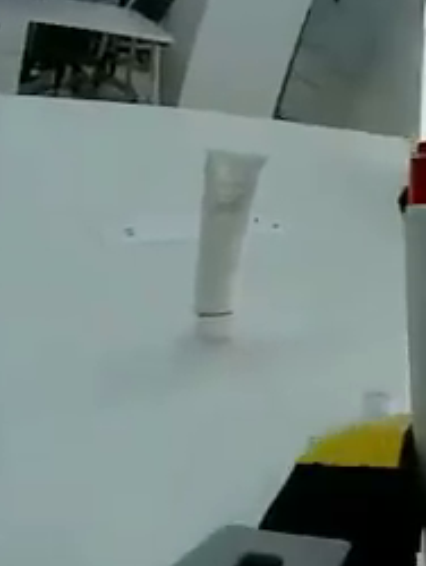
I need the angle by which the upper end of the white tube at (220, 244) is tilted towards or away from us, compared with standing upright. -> 1° away
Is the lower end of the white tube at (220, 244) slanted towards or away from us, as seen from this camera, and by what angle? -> 28° away
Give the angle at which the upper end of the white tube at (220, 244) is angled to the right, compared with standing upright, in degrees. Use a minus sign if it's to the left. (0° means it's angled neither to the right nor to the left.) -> -2
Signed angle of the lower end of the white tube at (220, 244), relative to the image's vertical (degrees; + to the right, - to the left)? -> -7
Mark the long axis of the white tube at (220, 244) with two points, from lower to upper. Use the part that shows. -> (212, 339) and (234, 149)
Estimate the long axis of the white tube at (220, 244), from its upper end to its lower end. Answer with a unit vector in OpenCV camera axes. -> (-0.09, 0.84, 0.53)
